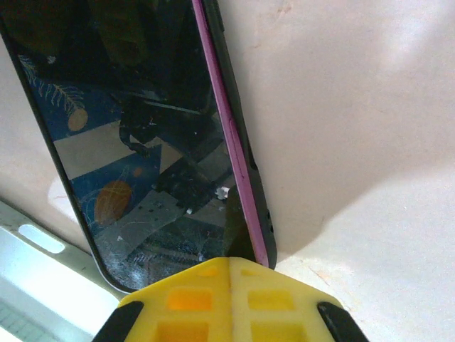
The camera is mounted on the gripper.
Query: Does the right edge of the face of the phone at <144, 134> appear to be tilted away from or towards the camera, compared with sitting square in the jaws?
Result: towards the camera
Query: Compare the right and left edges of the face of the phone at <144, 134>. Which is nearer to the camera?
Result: the right edge
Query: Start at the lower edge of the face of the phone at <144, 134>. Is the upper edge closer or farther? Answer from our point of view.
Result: closer
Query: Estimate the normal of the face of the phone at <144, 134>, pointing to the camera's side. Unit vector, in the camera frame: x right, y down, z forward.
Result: [-0.28, 0.35, -0.89]
